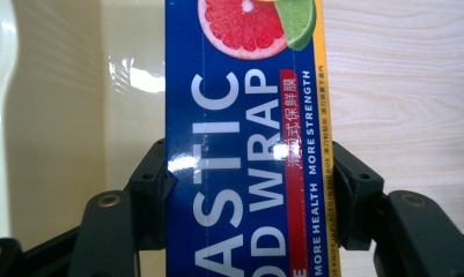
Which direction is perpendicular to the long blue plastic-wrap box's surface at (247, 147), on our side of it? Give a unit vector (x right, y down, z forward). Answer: [0.06, -0.12, -0.99]
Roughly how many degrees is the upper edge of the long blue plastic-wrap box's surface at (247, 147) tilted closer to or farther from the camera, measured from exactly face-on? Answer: 5° farther from the camera
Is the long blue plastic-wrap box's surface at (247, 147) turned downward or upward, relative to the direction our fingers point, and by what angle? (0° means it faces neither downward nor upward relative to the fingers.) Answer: 24° upward
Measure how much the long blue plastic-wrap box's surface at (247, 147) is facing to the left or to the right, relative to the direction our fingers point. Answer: 0°
